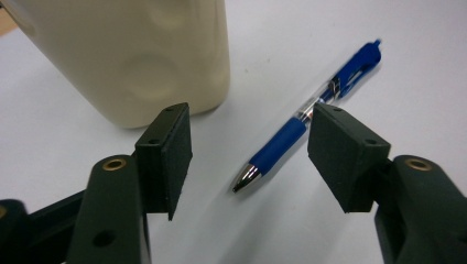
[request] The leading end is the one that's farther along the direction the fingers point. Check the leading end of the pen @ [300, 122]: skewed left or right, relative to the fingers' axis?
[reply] Right
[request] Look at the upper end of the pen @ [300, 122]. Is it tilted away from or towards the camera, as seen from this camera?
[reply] Away
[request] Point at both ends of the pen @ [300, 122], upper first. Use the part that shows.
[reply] [379, 41] and [232, 190]
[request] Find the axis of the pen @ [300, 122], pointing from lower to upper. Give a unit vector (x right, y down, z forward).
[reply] [0.70, -0.63, 0.32]
